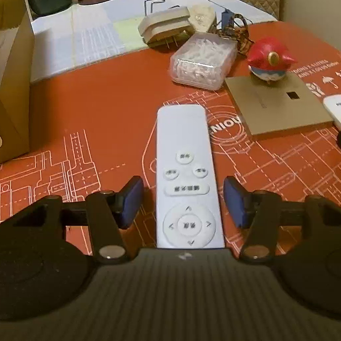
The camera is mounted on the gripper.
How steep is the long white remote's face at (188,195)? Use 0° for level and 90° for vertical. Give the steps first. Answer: Normal (right, down, forward): [-0.07, -0.53, -0.85]
Up: [-0.07, -0.58, -0.81]
Result: 3°.
